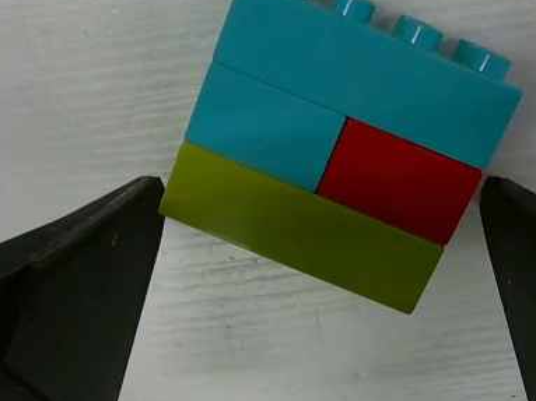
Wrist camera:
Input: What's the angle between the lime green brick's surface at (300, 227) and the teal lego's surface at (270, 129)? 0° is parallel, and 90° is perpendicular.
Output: 3°
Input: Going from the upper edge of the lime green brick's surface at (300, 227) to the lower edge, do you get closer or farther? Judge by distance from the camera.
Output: farther
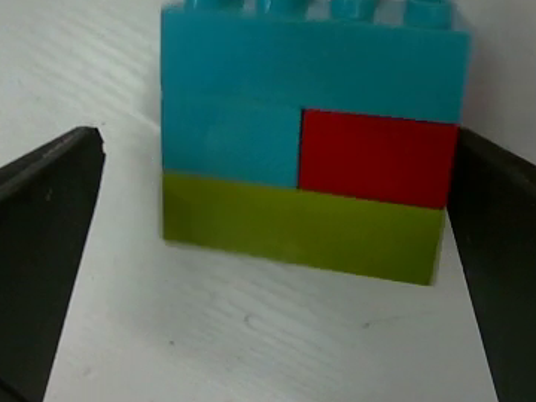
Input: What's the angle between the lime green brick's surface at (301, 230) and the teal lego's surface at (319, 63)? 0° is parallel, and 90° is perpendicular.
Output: 2°
